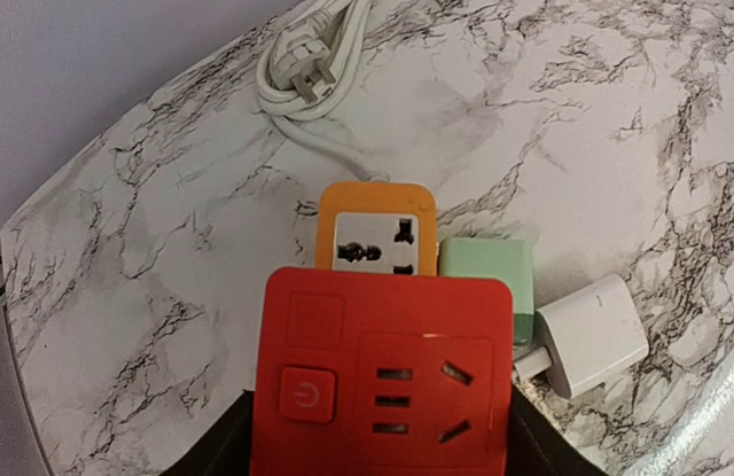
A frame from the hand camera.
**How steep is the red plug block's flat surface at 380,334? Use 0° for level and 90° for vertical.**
7°

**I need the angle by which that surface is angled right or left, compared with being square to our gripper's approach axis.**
2° right

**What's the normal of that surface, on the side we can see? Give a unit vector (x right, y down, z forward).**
(-0.01, -0.25, -0.97)

